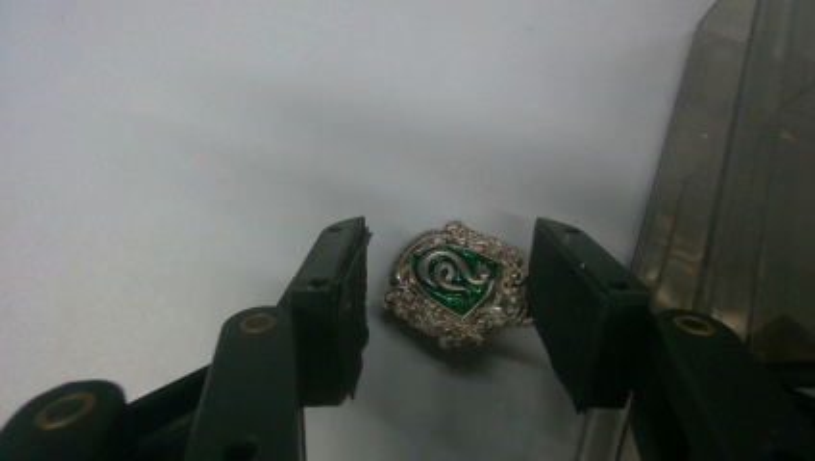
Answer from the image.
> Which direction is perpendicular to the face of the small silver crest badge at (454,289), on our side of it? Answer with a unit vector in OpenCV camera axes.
(-0.09, -0.33, -0.94)
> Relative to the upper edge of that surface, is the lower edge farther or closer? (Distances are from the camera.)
Closer.
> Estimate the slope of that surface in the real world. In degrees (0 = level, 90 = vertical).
6°.
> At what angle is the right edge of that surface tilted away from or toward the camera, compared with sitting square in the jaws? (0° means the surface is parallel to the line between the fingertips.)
6° toward.
